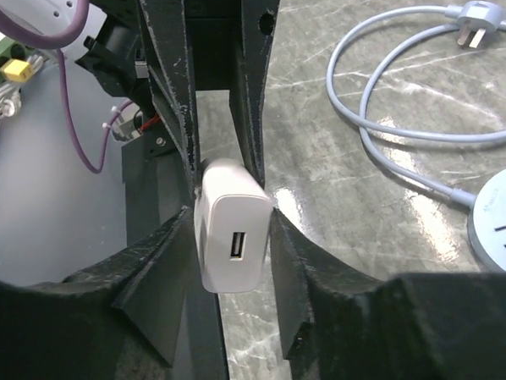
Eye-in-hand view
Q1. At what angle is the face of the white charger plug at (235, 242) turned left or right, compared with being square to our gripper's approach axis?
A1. Right by 10°

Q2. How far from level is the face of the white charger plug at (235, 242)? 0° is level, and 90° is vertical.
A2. 57°

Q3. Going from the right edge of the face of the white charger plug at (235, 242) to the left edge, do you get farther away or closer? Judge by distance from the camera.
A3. Closer

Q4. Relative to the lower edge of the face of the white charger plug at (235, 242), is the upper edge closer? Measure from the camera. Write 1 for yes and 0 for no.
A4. 1

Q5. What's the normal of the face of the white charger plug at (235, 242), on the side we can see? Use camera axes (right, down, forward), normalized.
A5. x=0.18, y=0.41, z=-0.89

